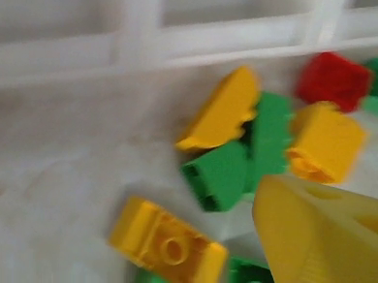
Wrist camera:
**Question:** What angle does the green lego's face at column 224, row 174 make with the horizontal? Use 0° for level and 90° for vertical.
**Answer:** 0 degrees

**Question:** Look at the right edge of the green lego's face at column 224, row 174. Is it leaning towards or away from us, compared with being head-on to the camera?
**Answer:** Away from us

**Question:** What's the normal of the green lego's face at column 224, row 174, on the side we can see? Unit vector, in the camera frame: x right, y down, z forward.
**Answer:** x=0.32, y=-0.17, z=-0.93

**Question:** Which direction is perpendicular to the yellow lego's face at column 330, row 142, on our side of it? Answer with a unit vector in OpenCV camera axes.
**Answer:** x=0.33, y=-0.17, z=-0.93

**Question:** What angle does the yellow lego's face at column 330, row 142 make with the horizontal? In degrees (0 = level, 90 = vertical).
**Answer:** 0 degrees

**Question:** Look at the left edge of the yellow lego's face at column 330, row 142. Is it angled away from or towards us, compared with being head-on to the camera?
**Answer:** Towards us

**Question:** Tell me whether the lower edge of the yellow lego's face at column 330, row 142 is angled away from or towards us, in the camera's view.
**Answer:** Towards us

